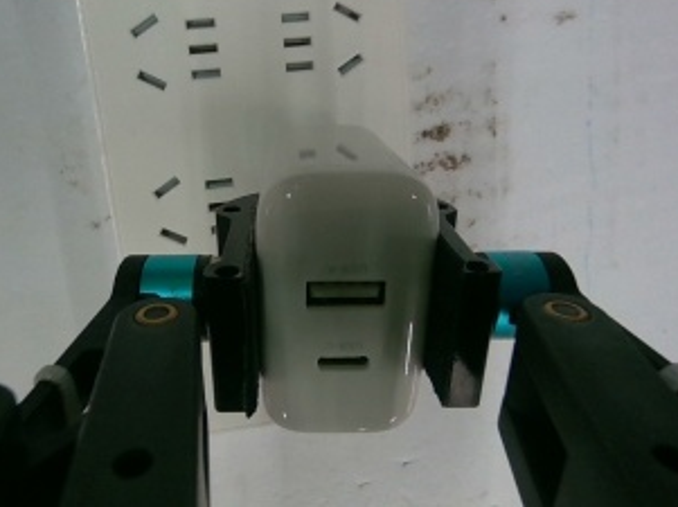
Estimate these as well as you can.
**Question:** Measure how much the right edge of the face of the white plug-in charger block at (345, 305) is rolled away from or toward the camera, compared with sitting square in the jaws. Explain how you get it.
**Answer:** Normal (right, down, forward): [0.13, 0.35, -0.93]
Line between the fingertips: [0.99, 0.00, 0.12]
Result: 1 degree away

